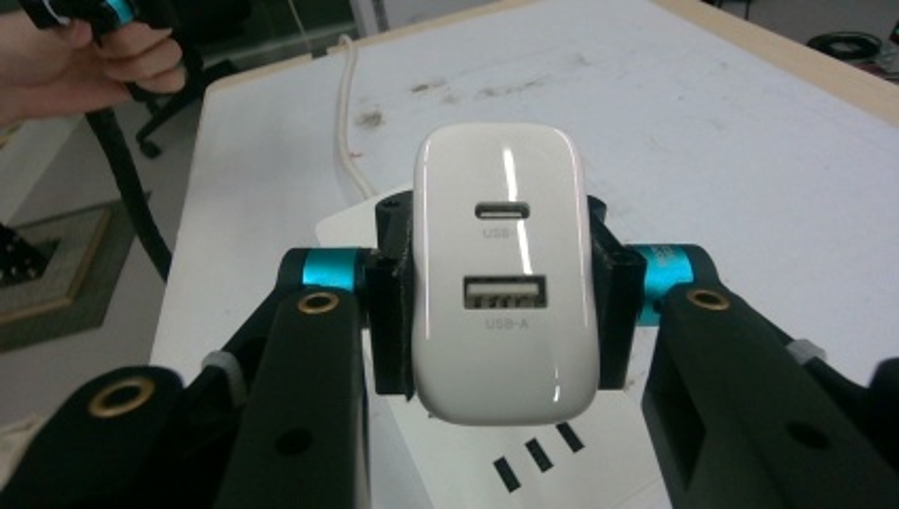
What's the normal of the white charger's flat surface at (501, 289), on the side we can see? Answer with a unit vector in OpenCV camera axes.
x=-0.04, y=-0.22, z=-0.98
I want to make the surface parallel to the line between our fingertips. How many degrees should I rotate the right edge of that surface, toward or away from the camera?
turn it 3 degrees away from the camera
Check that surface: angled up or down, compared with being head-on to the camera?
up
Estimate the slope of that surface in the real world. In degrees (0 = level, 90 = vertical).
31 degrees
